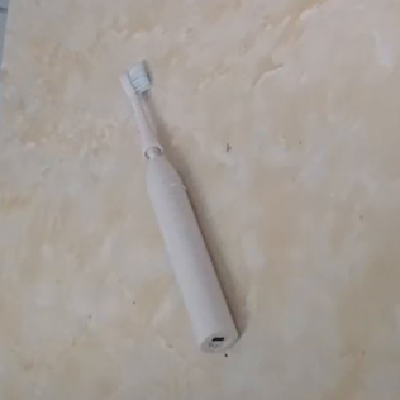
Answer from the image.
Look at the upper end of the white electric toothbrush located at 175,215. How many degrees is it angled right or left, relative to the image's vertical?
Left by 19 degrees
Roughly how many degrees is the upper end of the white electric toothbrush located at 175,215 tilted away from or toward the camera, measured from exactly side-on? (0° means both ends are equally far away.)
Away by 42 degrees
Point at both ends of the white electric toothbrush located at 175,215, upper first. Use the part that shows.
124,68 and 222,352
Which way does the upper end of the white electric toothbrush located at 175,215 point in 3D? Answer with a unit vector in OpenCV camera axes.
x=-0.27, y=-0.70, z=0.66
